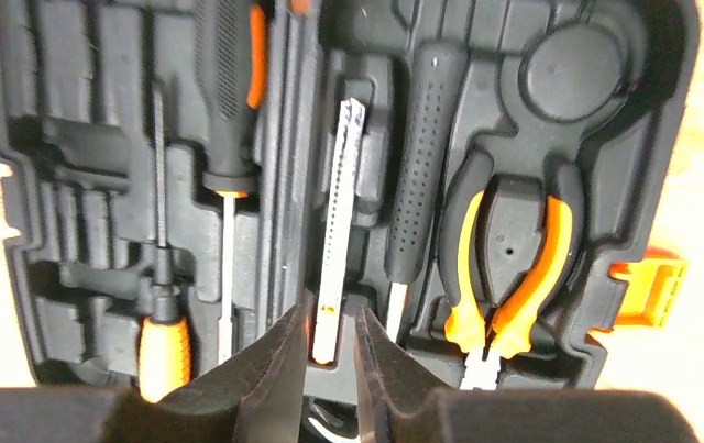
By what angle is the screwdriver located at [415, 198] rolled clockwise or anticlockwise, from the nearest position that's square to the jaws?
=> 9° clockwise.
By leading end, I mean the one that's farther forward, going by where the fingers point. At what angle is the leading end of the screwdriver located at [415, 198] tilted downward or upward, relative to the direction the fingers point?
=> 60° up.
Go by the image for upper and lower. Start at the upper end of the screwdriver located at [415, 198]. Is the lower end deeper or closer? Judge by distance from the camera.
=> Deeper.
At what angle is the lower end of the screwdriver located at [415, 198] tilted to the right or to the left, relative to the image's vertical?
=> 11° left.
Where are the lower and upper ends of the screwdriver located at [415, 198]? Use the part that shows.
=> [388, 340] and [444, 40]
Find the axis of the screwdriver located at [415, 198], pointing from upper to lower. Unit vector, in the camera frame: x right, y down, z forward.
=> (-0.13, 0.96, 0.24)
